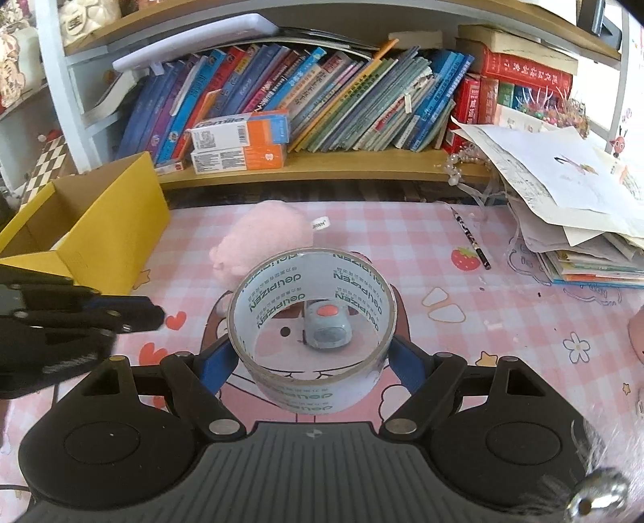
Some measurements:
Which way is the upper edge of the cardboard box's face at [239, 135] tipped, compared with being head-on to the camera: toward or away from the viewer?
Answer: Toward
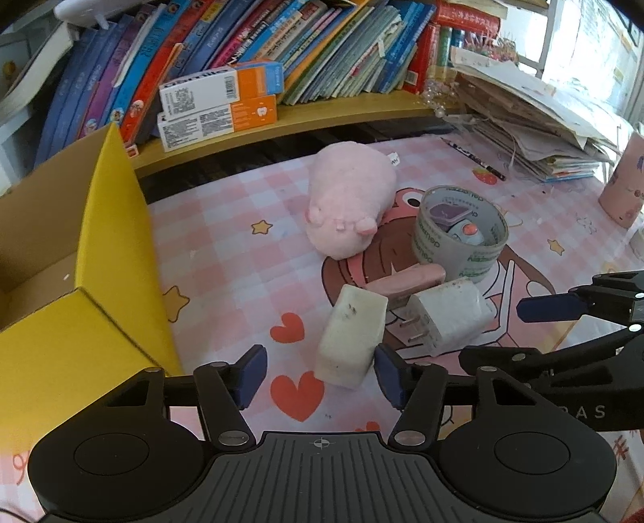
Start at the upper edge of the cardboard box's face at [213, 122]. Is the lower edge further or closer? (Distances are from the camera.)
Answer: Further
